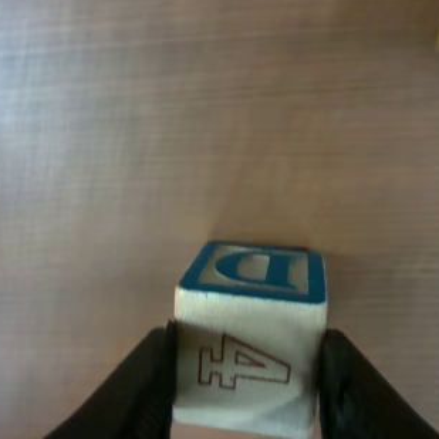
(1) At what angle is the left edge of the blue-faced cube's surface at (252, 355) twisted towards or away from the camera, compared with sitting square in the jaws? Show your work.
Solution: Normal (right, down, forward): (-0.18, 0.16, -0.97)
Line between the fingertips: (1.00, 0.01, -0.07)
Result: Away by 6 deg.
